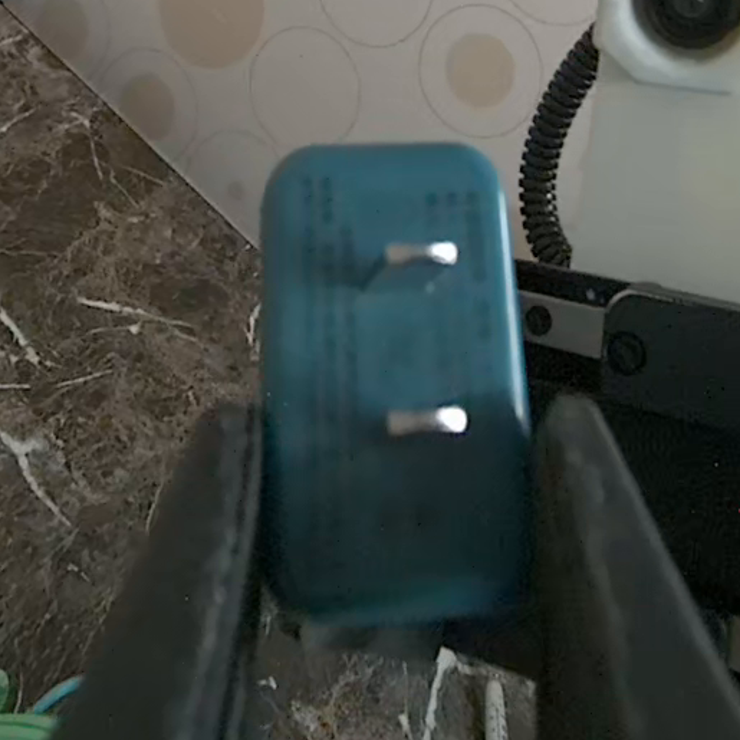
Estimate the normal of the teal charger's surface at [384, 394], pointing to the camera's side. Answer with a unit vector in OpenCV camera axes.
[0.10, 0.03, -1.00]

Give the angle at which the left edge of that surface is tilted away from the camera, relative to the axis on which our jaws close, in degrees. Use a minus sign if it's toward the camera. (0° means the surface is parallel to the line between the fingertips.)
-6

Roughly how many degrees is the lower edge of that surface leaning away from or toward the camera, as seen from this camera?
away by 3°

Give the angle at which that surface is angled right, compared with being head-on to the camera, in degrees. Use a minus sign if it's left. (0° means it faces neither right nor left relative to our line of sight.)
6

